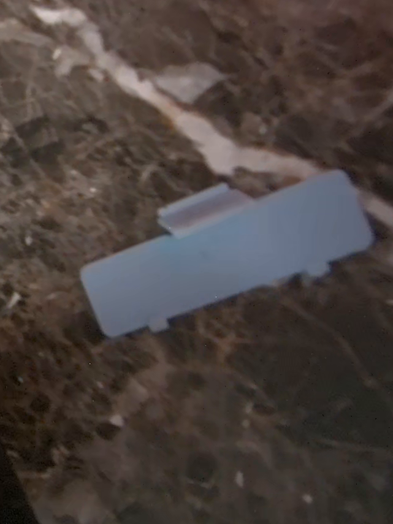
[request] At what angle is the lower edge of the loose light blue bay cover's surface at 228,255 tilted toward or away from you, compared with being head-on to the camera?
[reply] 10 degrees away
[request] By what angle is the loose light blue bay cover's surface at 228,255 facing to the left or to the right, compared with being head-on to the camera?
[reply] 26 degrees right
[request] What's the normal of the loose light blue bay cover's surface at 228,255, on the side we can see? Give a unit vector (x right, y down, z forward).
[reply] [0.38, 0.17, -0.91]
